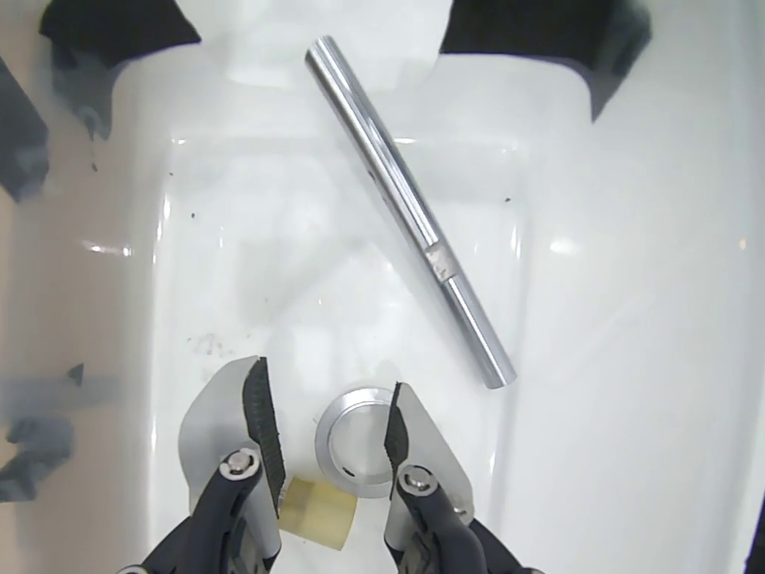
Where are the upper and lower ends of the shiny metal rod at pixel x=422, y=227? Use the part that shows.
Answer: x=314, y=42 and x=507, y=384
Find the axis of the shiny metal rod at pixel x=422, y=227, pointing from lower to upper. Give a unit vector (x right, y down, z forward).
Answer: (-0.53, -0.85, -0.02)
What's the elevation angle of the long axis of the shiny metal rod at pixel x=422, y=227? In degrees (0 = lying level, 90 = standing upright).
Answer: 10°
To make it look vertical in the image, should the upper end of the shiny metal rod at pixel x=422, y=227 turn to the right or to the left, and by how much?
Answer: turn it 29° to the right
